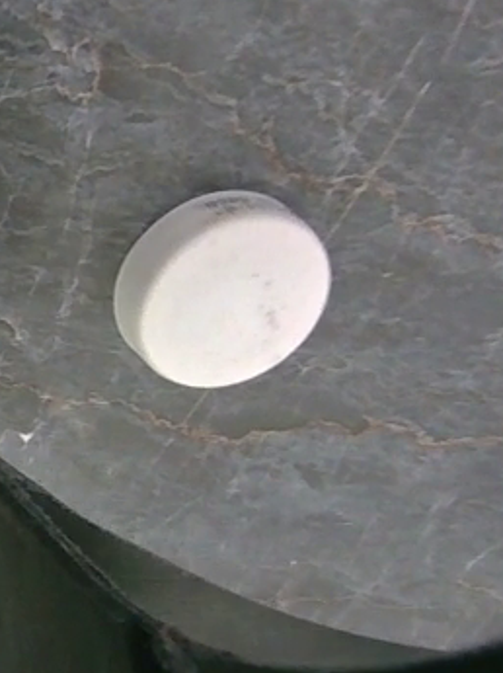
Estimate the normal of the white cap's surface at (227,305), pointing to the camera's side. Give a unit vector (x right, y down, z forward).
[0.45, 0.49, -0.75]
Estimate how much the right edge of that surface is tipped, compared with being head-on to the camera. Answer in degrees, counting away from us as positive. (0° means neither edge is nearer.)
29
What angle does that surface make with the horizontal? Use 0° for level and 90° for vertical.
1°
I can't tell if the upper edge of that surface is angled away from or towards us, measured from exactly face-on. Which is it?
towards
